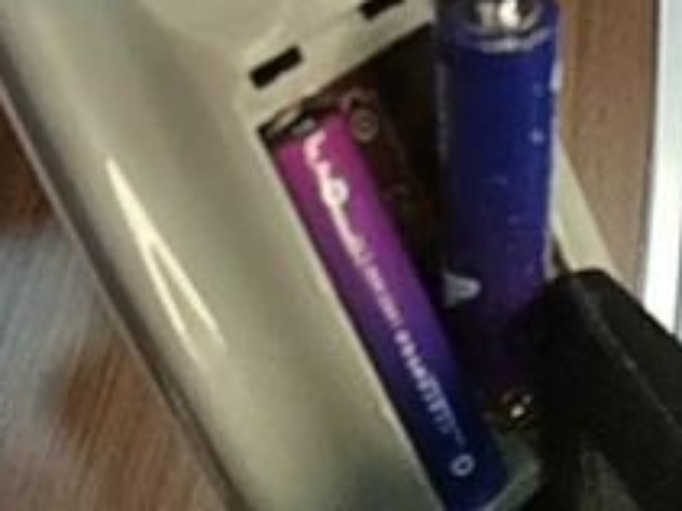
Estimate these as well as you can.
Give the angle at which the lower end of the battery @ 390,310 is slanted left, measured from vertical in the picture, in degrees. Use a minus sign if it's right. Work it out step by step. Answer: Ends: lower 485,508; upper 298,112
Result: -25
